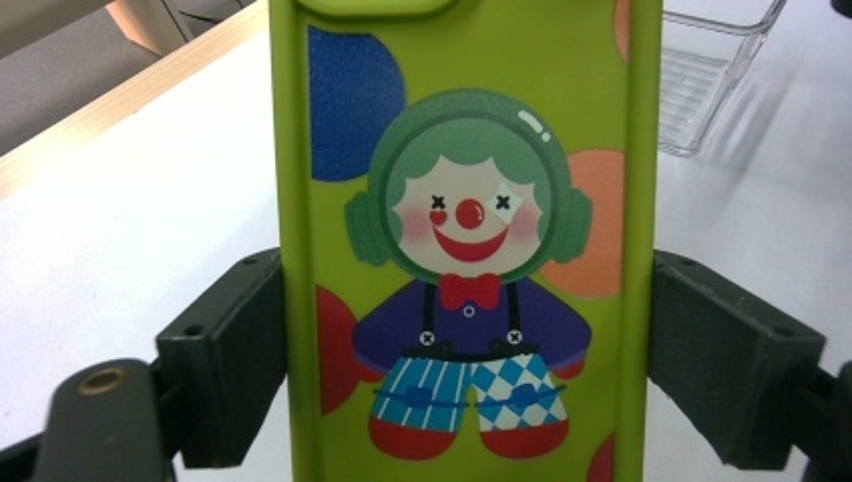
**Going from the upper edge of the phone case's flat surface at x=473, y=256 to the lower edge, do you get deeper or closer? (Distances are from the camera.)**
deeper

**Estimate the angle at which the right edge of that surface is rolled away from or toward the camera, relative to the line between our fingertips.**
1 degree away

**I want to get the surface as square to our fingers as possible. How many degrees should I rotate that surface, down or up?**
turn it 11 degrees down

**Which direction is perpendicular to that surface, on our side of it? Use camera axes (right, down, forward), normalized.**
(0.01, 0.11, -0.99)

